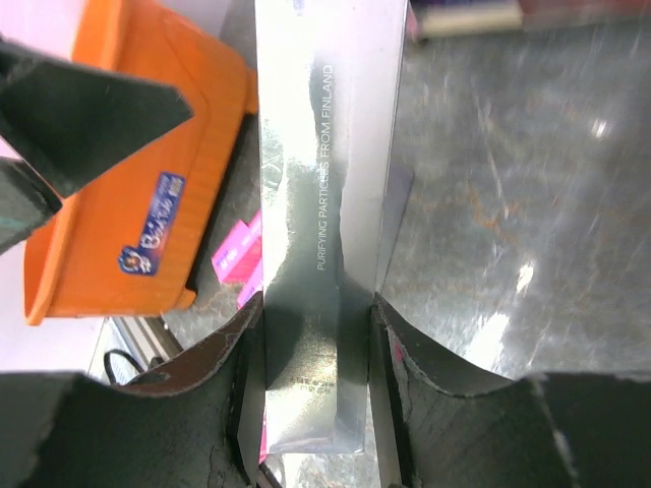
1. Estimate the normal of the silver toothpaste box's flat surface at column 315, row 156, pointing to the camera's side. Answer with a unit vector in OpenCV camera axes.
[0.00, 0.34, -0.94]
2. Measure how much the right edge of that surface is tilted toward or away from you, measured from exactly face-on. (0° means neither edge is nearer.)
toward me by 2°
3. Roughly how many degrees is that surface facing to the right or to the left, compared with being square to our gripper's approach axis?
to the left by 1°
